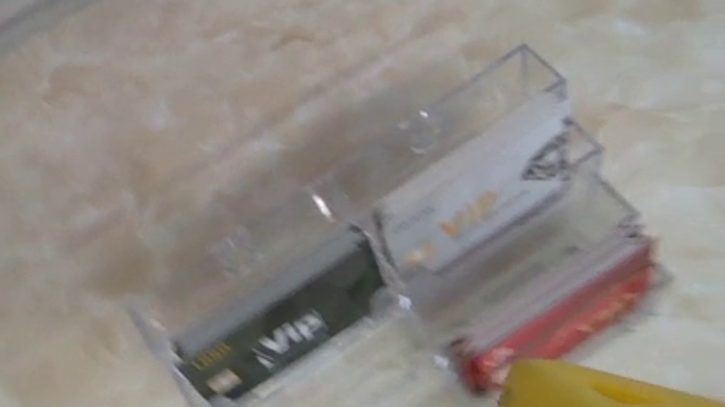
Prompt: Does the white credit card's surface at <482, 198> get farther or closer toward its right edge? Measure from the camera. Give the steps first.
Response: Normal (right, down, forward): [0.55, 0.48, -0.68]
Result: Farther

